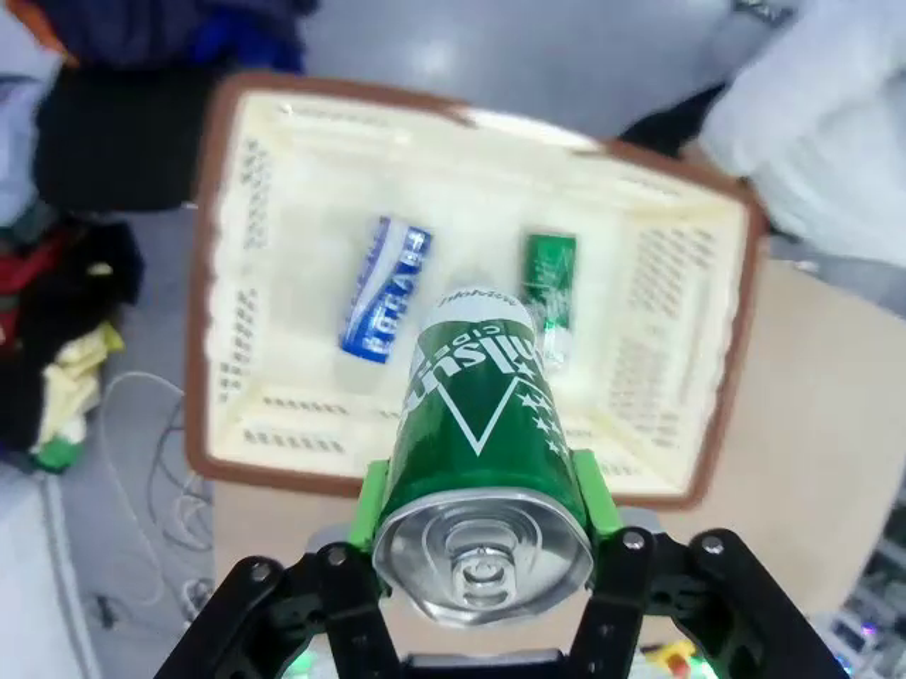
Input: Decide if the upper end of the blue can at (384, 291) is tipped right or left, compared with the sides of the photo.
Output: right
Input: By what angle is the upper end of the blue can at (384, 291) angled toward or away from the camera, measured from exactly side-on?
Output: toward by 3°
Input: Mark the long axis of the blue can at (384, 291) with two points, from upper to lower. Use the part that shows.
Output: (408, 223) and (361, 359)
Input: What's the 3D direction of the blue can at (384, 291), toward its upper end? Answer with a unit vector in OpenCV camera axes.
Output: (0.34, -0.94, -0.09)
